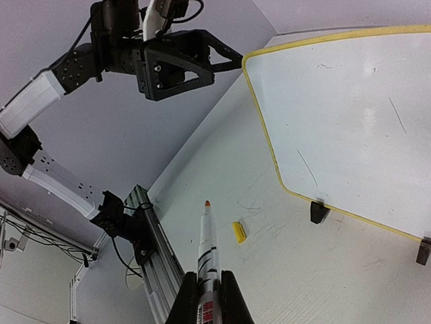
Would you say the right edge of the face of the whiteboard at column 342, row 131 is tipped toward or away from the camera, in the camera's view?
Toward.

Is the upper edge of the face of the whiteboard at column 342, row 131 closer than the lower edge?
Yep.

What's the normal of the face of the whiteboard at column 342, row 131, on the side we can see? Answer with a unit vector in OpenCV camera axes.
(-0.75, 0.54, -0.37)

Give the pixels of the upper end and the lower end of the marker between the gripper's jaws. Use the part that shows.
column 207, row 200 and column 209, row 323

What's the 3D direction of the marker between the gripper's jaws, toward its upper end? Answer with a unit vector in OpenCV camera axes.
(-0.04, -0.48, 0.88)

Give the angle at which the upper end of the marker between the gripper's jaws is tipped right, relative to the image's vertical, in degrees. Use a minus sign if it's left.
-1

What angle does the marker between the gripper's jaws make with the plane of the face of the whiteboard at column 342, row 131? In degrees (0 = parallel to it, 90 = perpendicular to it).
34 degrees.

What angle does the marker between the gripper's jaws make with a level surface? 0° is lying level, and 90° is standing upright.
12 degrees.

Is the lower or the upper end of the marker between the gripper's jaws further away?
Upper.

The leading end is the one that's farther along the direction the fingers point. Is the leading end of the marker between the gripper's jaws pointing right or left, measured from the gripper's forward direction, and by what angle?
Left by 1 degree.

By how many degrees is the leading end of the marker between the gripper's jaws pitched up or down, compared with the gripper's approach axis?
Up by 2 degrees.

